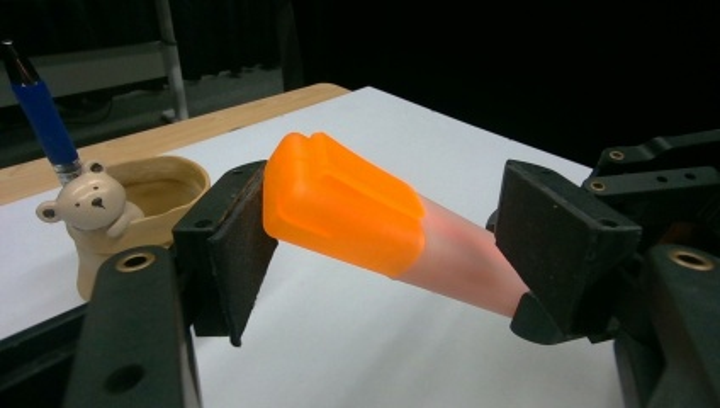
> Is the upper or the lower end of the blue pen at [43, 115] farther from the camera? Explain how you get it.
Ends: upper [8, 39]; lower [72, 181]
Axis, lower to upper (right, down, forward): x=0.10, y=-0.80, z=-0.59
Result: the lower end
